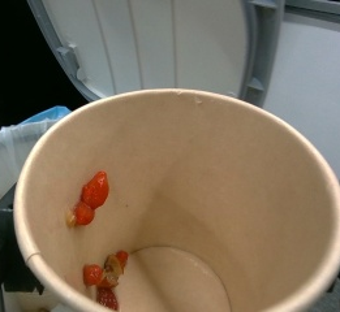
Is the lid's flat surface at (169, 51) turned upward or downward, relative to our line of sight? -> Down.
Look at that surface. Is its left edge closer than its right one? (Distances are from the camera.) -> No.
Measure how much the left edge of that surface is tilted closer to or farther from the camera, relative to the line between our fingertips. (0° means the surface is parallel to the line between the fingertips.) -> Farther by 44°.
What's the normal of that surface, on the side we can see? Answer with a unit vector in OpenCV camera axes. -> (-0.64, 0.59, -0.49)
